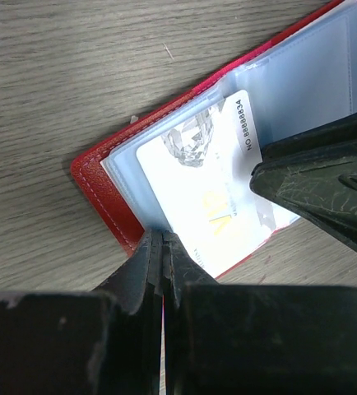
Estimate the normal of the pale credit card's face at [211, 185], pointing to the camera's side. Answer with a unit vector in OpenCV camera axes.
x=0.43, y=0.38, z=-0.82

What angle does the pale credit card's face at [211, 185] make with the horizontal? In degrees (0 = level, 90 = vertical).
2°.

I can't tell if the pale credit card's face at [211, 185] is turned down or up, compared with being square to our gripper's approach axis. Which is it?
Up.

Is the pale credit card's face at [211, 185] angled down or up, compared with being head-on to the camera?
Down.

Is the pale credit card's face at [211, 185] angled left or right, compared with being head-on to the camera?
Right.

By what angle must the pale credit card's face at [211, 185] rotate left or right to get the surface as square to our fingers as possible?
Turn it 26° left.

